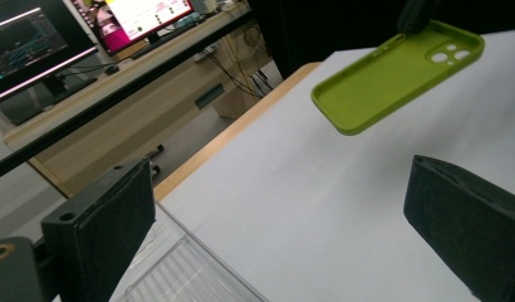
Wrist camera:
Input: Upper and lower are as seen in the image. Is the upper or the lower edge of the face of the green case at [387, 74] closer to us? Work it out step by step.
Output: Normal (right, down, forward): x=-0.40, y=-0.54, z=-0.74
Result: the lower edge
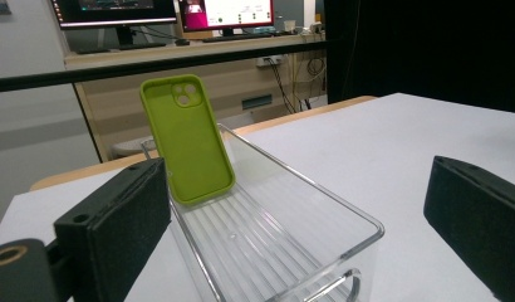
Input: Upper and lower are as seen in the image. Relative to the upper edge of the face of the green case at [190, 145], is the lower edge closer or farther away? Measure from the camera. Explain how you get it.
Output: Normal (right, down, forward): x=0.33, y=-0.21, z=-0.92
Result: closer
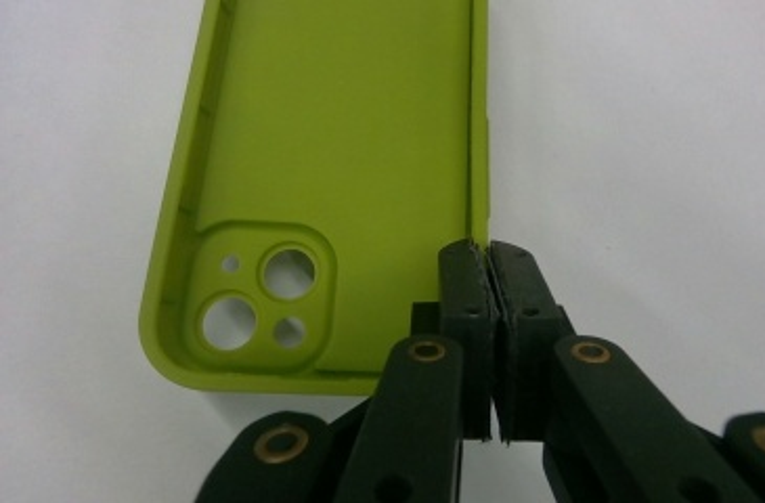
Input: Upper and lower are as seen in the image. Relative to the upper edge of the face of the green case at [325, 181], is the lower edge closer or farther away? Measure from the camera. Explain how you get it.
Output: Normal (right, down, forward): x=-0.05, y=-0.23, z=-0.97
Result: closer
